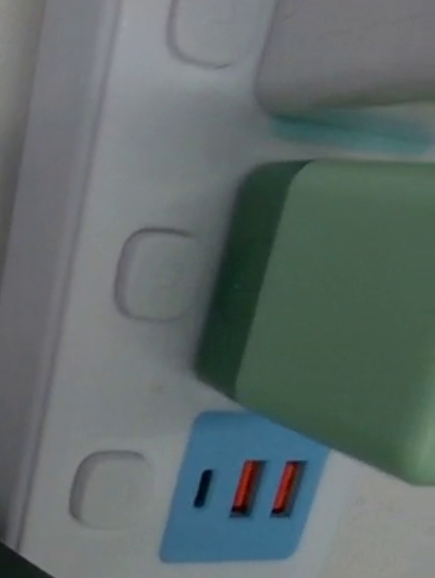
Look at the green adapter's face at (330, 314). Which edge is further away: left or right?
left
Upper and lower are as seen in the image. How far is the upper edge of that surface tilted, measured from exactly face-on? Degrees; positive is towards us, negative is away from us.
-7
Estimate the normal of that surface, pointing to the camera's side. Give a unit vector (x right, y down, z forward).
[-0.75, -0.10, -0.65]
